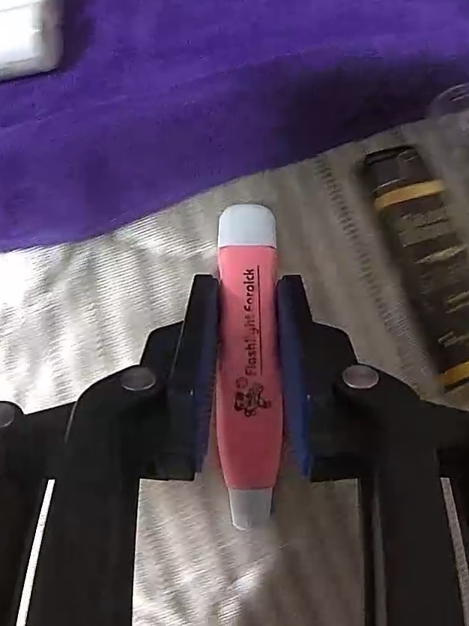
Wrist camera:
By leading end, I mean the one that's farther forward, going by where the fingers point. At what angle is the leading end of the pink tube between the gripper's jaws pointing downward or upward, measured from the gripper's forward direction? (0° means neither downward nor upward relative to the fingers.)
46 degrees upward

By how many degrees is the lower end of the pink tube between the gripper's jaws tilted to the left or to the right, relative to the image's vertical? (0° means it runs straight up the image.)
1 degree to the right

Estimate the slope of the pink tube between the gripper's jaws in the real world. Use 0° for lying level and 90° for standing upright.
2 degrees

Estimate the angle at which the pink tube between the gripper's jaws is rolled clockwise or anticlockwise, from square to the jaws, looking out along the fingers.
1 degree anticlockwise

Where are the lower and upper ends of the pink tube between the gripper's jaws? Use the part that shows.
x=250, y=530 and x=246, y=204

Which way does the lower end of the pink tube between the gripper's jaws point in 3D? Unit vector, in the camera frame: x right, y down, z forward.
x=0.00, y=0.98, z=-0.19

